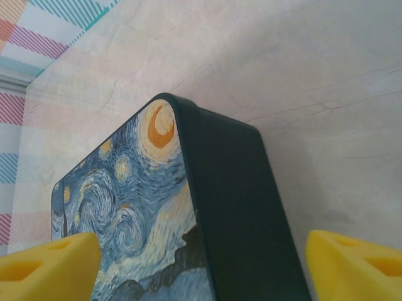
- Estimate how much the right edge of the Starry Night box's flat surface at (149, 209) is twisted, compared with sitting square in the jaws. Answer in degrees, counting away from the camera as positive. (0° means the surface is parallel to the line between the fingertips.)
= -42
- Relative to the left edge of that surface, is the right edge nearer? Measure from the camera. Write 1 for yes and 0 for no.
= 1
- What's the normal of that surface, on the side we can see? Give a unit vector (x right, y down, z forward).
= (-0.67, -0.09, -0.73)
